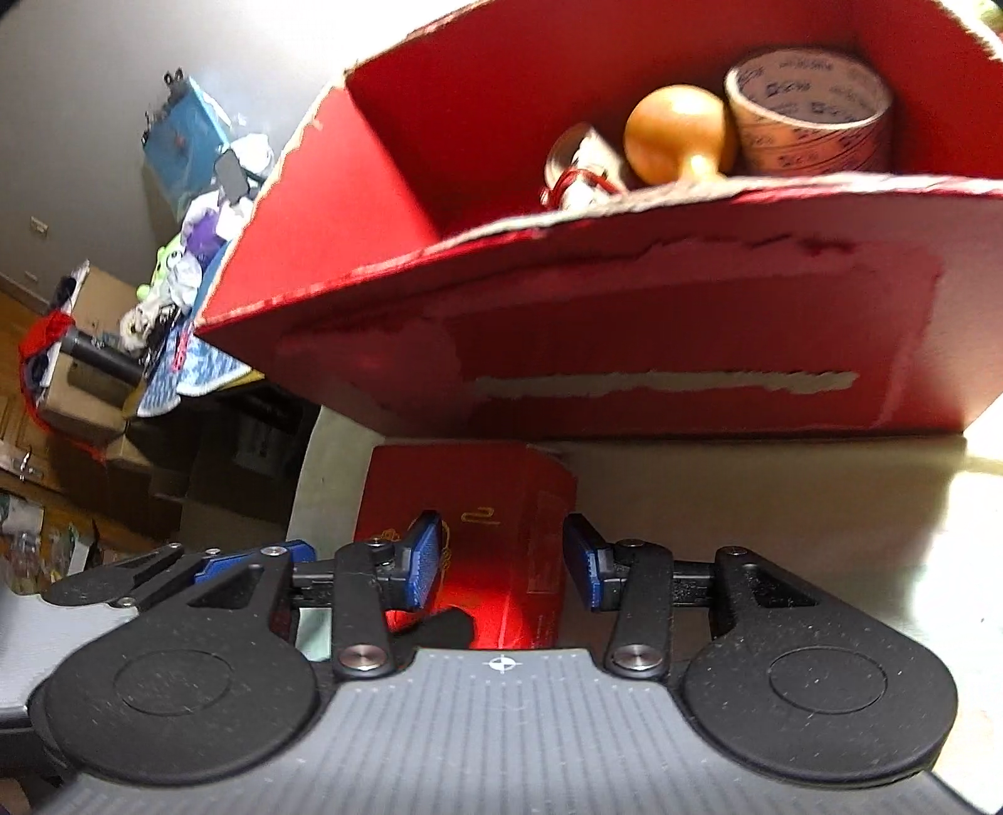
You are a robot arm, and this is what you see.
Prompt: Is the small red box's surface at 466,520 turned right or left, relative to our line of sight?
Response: Left.

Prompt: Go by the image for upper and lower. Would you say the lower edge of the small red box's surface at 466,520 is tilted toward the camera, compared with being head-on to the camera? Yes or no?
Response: Yes.

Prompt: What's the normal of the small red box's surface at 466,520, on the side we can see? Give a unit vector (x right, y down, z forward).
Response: [-0.49, -0.34, -0.80]

